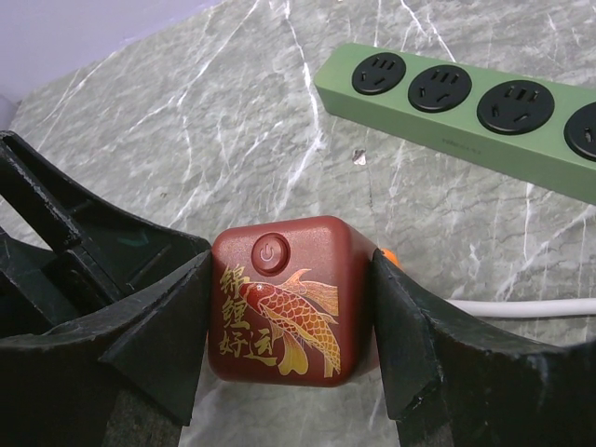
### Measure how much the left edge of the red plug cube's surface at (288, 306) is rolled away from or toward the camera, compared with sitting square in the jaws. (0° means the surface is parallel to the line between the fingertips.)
Away from the camera by 19 deg

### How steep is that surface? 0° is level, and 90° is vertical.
15 deg

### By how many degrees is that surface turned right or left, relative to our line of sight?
Left by 22 deg

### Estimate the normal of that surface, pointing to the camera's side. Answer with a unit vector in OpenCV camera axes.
[-0.35, -0.23, -0.91]

